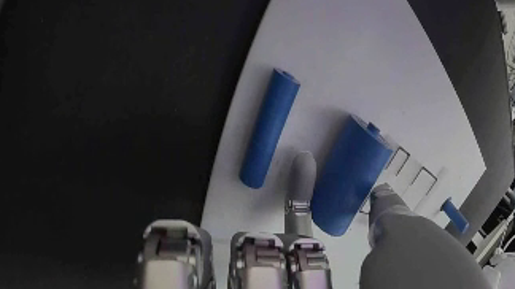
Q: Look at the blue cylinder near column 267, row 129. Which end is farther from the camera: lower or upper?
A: lower
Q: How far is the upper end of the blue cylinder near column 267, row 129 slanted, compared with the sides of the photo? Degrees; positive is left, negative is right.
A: -19
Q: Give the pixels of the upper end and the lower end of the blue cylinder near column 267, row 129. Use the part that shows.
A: column 288, row 73 and column 249, row 186
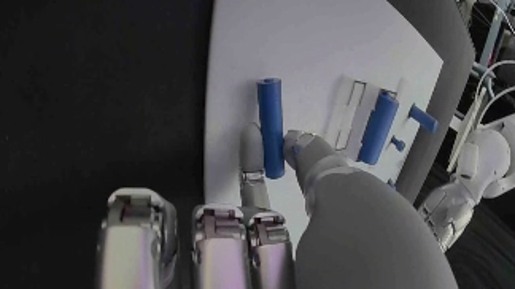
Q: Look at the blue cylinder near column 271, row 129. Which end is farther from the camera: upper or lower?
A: lower
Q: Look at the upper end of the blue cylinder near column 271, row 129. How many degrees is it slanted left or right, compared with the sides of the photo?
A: left by 4 degrees
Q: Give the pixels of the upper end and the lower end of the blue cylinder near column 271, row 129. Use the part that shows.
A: column 268, row 78 and column 274, row 178
